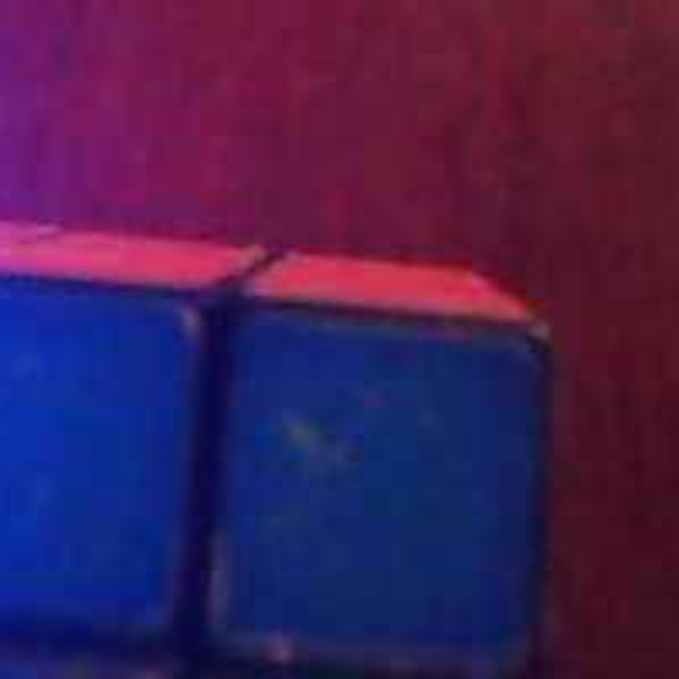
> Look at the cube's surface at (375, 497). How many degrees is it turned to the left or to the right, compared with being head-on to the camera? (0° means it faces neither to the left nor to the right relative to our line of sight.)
2 degrees to the right
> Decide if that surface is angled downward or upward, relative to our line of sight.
Downward
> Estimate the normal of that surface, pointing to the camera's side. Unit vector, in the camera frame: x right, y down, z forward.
(0.01, 0.08, -1.00)
